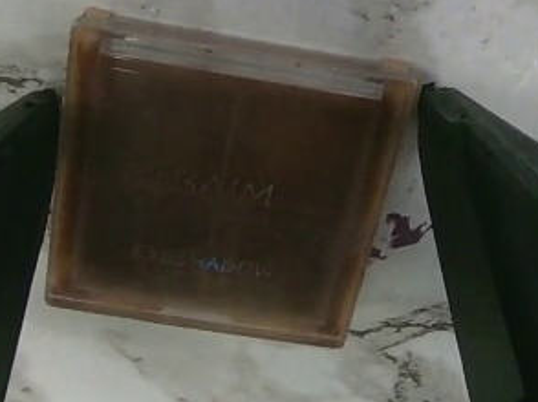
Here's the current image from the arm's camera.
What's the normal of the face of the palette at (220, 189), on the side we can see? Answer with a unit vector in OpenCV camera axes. (-0.02, 0.54, -0.84)
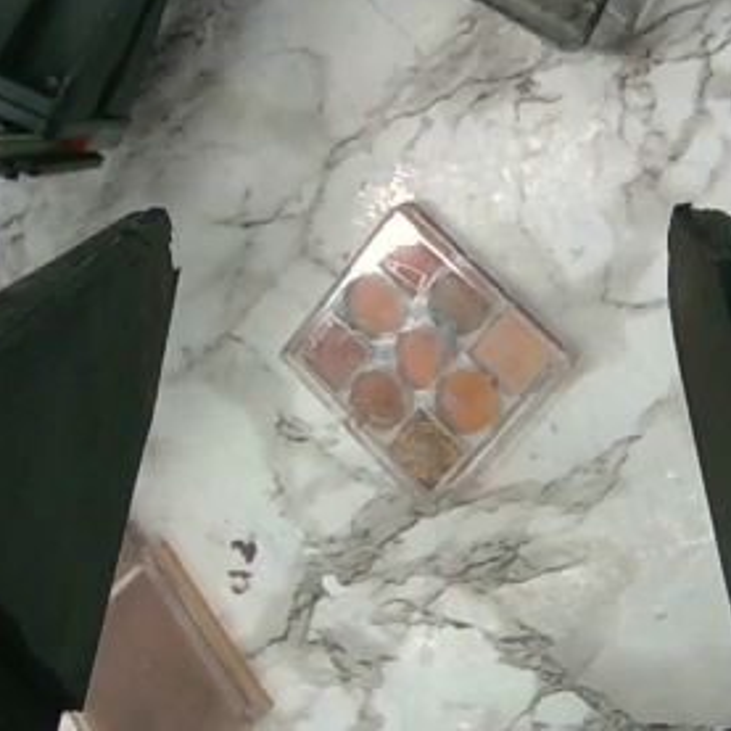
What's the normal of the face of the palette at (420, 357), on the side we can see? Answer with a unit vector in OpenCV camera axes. (-0.39, 0.19, -0.90)
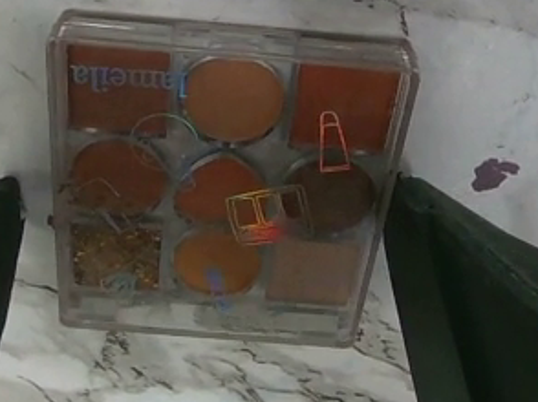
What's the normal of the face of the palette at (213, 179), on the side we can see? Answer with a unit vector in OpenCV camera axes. (0.03, 0.61, -0.79)
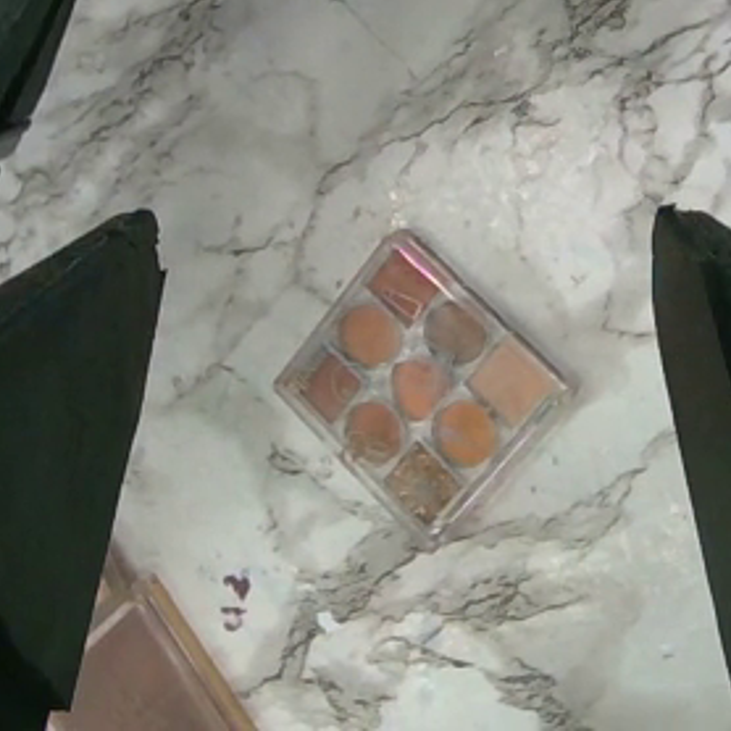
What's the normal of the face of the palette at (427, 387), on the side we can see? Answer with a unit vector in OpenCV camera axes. (-0.47, 0.22, -0.86)
